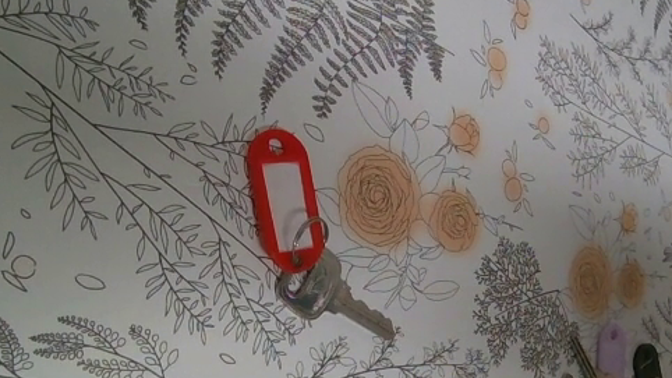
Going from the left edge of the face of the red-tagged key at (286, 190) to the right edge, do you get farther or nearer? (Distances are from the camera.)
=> Farther
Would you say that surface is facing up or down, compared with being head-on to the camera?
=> Up
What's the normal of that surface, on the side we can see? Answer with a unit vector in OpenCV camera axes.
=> [0.50, -0.17, -0.85]
